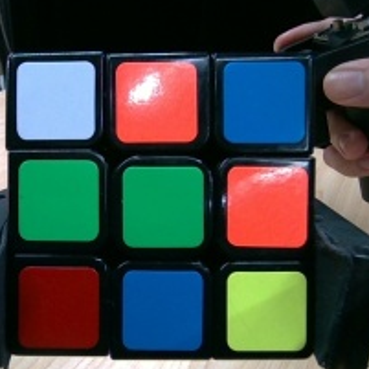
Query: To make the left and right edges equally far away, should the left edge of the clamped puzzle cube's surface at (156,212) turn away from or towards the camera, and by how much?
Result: turn it 5° away from the camera
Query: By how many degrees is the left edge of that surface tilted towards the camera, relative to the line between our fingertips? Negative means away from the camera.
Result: -2
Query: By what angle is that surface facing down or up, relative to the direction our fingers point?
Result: 15° up
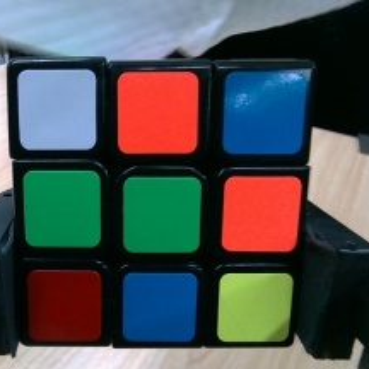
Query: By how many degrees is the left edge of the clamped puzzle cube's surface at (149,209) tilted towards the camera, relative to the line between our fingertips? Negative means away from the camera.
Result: -3
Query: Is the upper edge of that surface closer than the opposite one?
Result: yes
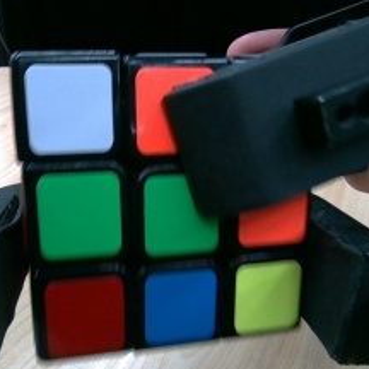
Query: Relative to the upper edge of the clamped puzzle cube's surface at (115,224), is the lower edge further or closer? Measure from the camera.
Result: further
